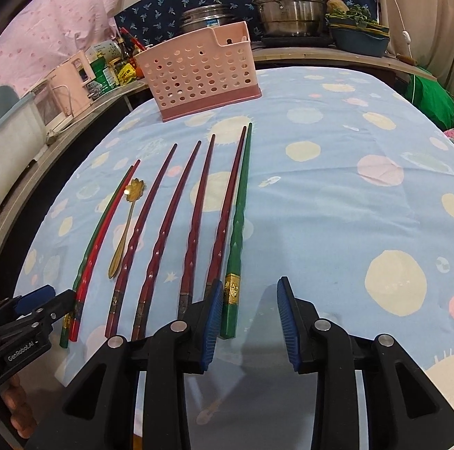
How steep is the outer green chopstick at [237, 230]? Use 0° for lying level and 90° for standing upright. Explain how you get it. Ends: lower [227, 339]; upper [250, 122]
Axis, upper to lower (right, down, forward): x=-0.12, y=0.80, z=-0.59
Up: x=-0.27, y=-0.59, z=-0.76
Result: 1°
